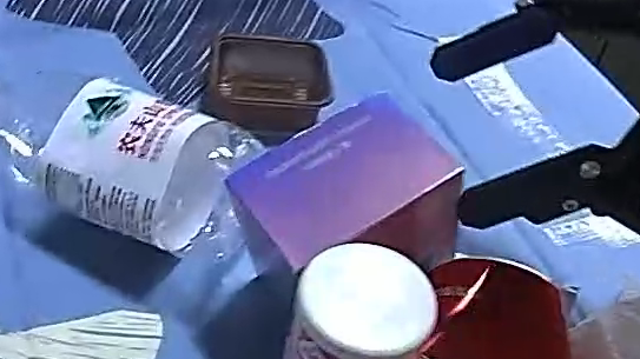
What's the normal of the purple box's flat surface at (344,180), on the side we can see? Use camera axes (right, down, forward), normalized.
x=-0.08, y=-0.60, z=-0.80

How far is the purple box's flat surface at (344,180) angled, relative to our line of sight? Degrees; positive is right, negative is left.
-4

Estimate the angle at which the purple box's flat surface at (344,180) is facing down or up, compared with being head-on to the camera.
37 deg up

